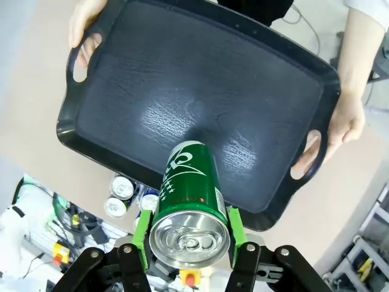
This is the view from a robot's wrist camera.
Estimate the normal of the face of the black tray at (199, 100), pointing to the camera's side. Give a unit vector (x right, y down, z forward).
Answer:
x=-0.06, y=0.20, z=-0.98
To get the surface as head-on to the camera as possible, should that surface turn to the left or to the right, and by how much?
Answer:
Turn it to the right by 2°.
